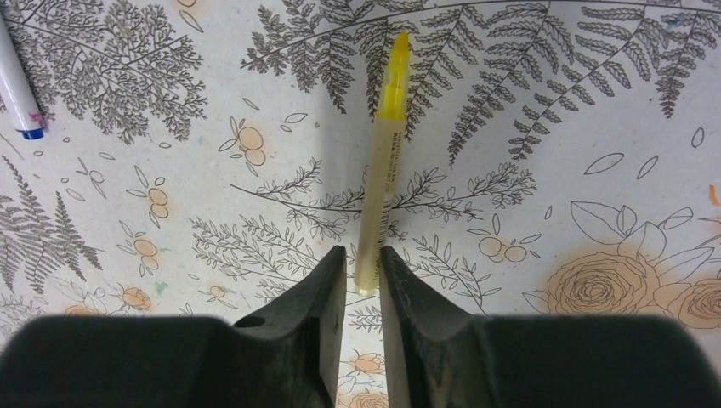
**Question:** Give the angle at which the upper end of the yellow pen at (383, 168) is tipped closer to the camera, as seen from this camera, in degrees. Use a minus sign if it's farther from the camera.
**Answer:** 27

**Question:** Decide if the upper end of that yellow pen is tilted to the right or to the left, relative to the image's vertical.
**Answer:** right

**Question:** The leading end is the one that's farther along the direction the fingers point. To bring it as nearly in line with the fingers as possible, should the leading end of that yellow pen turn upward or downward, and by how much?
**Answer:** turn it 70 deg down

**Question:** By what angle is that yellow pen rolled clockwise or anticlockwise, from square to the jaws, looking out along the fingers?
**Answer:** 7 deg clockwise

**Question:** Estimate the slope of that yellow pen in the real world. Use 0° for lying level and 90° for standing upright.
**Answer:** 1 deg

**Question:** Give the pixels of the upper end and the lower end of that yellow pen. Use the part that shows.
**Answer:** (403, 32) and (363, 295)

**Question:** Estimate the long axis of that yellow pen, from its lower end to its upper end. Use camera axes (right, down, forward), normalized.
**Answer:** [0.11, -0.86, -0.50]

